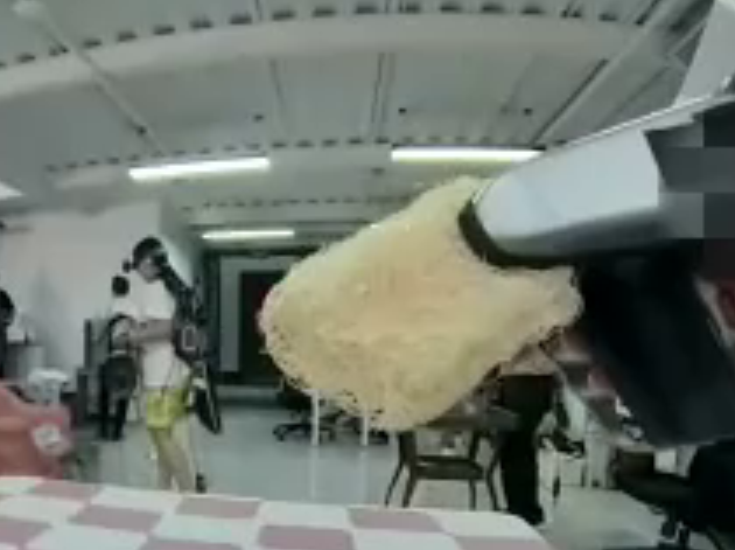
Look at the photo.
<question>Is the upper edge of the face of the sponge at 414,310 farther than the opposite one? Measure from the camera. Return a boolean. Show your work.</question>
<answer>Normal (right, down, forward): (0.36, -0.38, -0.85)
Result: true</answer>
